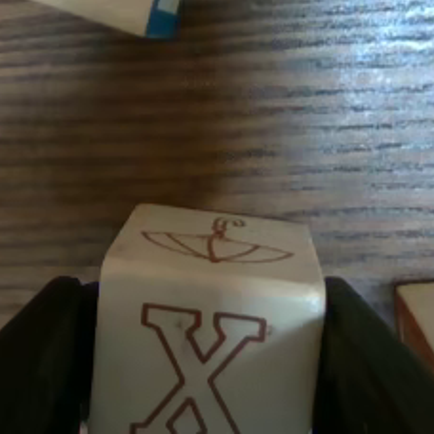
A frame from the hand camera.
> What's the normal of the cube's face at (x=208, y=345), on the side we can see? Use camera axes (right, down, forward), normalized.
(-0.02, 0.27, -0.96)
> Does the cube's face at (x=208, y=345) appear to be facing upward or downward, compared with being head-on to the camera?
Down
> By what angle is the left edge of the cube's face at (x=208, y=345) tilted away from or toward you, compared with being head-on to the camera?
Away by 2 degrees
